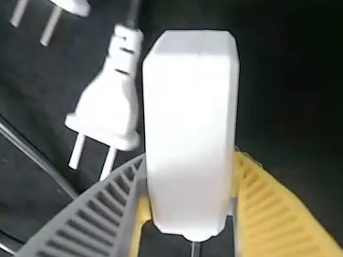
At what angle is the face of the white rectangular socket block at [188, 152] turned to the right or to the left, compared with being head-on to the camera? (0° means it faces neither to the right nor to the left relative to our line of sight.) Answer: left by 7 degrees
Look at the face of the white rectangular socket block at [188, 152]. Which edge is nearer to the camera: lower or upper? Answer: upper
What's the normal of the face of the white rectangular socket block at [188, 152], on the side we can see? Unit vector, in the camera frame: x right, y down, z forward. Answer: (-0.14, 0.48, -0.86)
